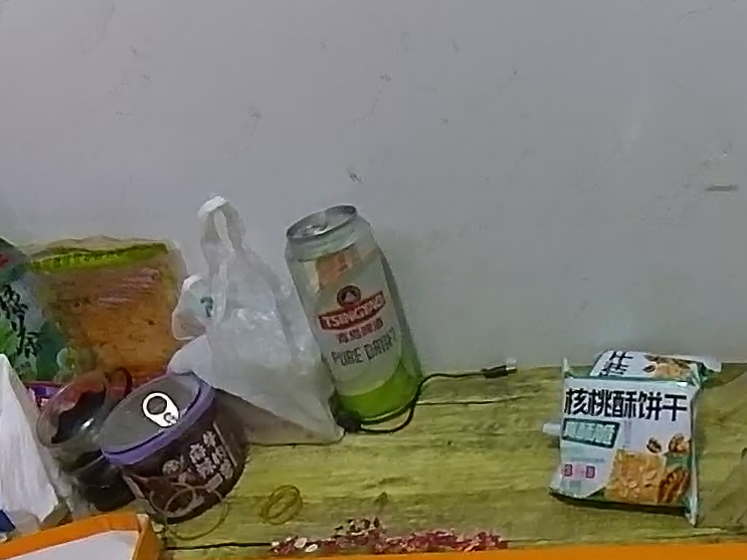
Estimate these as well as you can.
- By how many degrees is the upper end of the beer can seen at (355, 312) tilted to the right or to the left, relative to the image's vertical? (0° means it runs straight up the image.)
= Left by 19 deg
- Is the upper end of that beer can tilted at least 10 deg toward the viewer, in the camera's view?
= Yes
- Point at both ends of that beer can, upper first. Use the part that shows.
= (321, 210) and (390, 415)
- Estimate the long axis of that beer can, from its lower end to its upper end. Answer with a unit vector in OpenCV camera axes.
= x=-0.29, y=-0.89, z=-0.35
